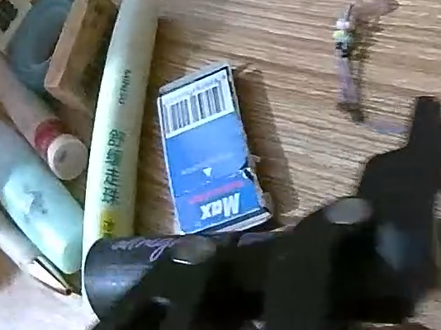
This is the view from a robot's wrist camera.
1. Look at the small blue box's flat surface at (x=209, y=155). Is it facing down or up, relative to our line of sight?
Up.
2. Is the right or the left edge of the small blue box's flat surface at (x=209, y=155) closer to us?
Right.
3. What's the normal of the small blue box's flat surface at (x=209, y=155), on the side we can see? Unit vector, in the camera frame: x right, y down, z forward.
(-0.49, -0.31, -0.81)
